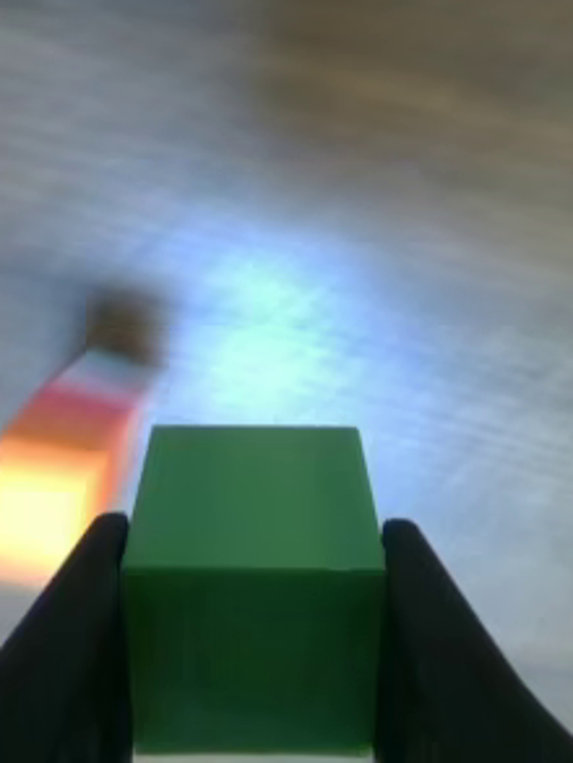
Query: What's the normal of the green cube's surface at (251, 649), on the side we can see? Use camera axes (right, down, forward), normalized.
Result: x=0.03, y=0.32, z=-0.95
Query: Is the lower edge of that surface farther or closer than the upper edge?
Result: Farther.
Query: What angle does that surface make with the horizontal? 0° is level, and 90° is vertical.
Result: 4 degrees.
